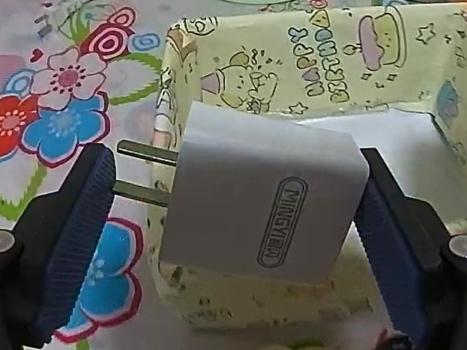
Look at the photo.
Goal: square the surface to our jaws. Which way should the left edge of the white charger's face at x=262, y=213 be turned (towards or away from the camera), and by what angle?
turn it towards the camera by 2 degrees

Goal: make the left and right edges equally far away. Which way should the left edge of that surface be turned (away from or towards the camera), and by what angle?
turn it away from the camera by 4 degrees

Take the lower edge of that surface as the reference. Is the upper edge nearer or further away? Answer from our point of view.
nearer

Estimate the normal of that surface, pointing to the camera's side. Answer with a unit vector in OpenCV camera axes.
x=0.00, y=0.44, z=-0.90

